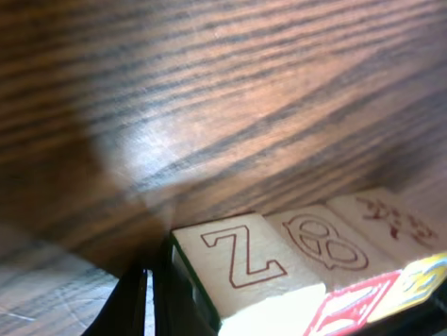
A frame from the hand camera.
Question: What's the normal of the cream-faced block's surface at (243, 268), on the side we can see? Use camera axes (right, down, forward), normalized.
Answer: [0.14, -0.83, -0.55]

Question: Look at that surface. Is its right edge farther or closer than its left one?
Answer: farther

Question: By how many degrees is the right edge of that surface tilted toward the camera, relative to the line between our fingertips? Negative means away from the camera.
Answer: 0

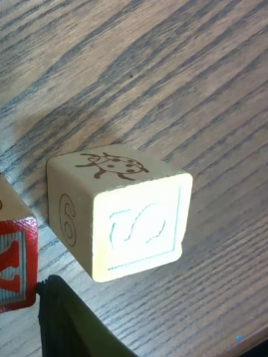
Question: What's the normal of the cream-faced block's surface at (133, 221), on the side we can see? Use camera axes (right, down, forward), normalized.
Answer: [0.57, 0.34, -0.75]

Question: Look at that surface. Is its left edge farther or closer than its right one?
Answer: closer

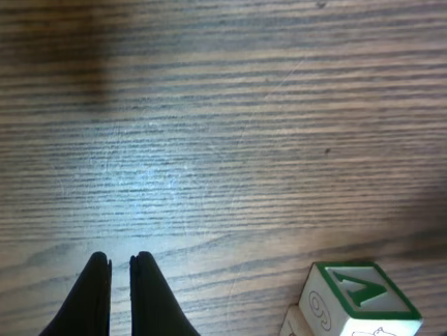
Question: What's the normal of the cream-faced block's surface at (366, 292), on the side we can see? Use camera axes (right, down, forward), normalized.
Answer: [0.10, -0.86, -0.50]

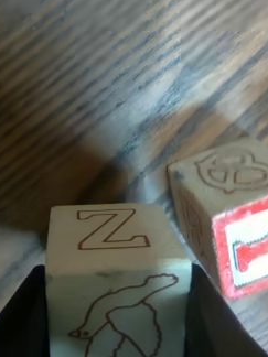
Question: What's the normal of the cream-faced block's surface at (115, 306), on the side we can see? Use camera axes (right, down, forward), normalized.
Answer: [0.15, 0.35, -0.93]

